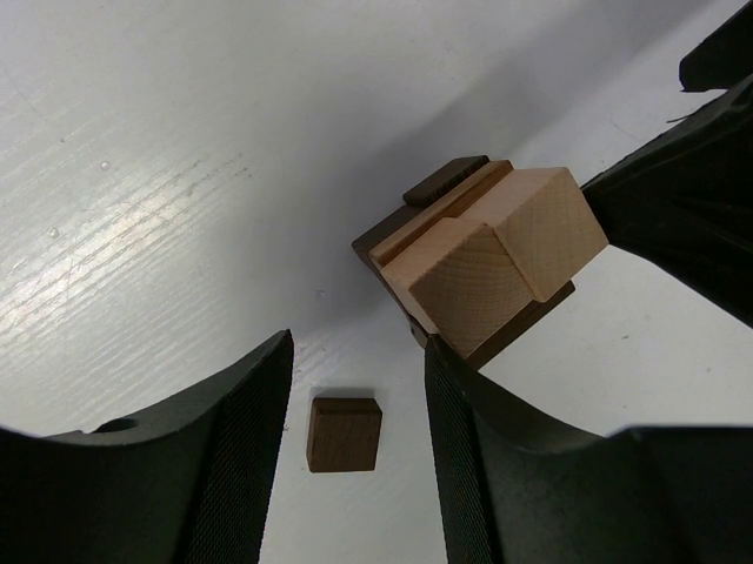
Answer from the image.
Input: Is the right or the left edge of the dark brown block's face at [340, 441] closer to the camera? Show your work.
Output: Normal (right, down, forward): (0.25, 0.19, -0.95)
Result: The left edge.
